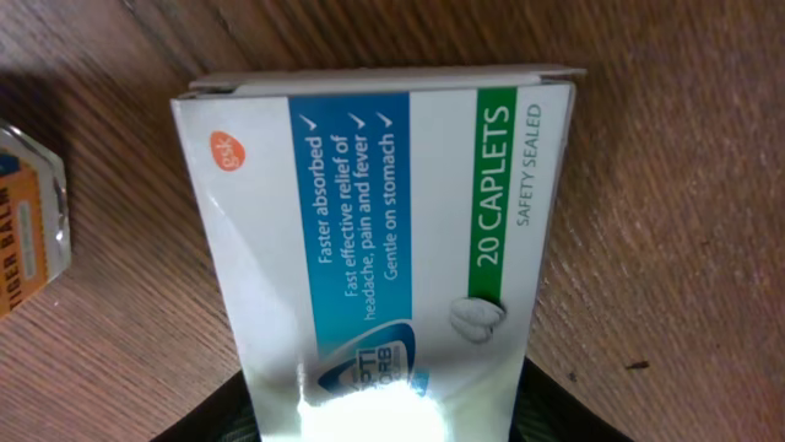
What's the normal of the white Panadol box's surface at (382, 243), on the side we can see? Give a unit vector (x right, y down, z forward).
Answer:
x=0.06, y=0.37, z=-0.93
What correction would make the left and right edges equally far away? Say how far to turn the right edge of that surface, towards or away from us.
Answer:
Turn it towards us by 3°
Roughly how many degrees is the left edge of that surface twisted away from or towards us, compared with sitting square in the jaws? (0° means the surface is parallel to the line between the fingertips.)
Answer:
Towards by 4°
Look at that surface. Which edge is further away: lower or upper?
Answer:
Lower
